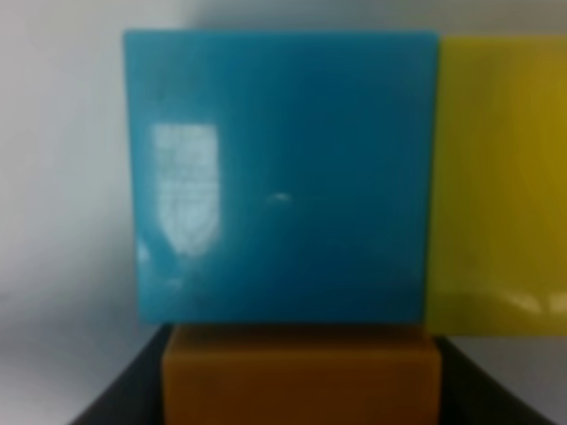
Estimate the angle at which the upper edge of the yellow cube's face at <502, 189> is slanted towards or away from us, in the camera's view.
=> 9 degrees towards us.
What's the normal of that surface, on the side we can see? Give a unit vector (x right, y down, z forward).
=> x=0.00, y=0.19, z=-0.98
